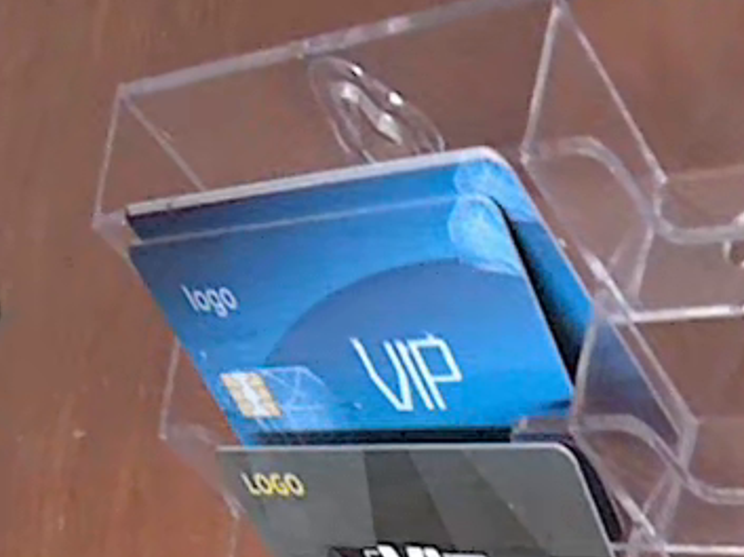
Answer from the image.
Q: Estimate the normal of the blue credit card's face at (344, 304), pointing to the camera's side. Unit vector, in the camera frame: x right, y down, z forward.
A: (-0.57, 0.44, -0.69)
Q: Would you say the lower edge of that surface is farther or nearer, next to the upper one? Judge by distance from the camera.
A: farther
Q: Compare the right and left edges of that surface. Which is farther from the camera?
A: left
